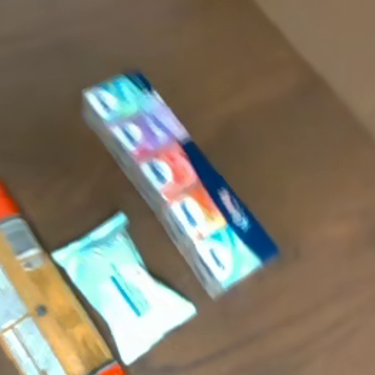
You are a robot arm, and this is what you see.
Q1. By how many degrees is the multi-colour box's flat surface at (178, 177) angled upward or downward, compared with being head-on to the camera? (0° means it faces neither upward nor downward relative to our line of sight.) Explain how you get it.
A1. Normal (right, down, forward): (0.17, -0.44, -0.88)
Result: 28 degrees up

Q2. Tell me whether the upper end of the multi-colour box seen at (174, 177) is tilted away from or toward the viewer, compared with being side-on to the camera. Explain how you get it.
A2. Ends: upper (101, 78); lower (246, 276)
Axis, lower to upper (right, down, forward): (-0.57, -0.78, 0.27)
Result: Away

